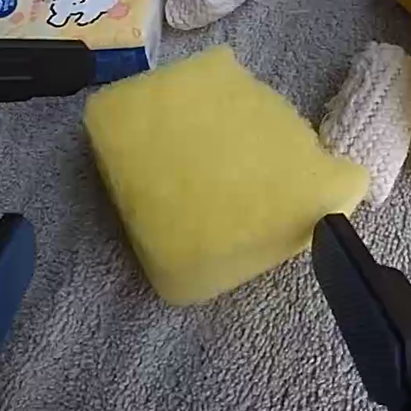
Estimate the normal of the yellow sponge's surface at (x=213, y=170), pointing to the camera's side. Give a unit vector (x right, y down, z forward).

x=-0.01, y=-0.47, z=-0.88

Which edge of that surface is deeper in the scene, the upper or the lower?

upper

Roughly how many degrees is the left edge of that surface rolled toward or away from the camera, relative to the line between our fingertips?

away by 4°

